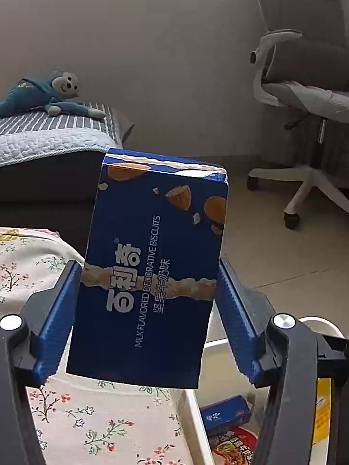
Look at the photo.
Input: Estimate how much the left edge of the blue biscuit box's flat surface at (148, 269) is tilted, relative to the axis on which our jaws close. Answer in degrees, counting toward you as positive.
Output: 1
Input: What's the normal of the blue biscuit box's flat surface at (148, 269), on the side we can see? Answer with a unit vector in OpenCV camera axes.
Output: (0.12, -0.06, -0.99)
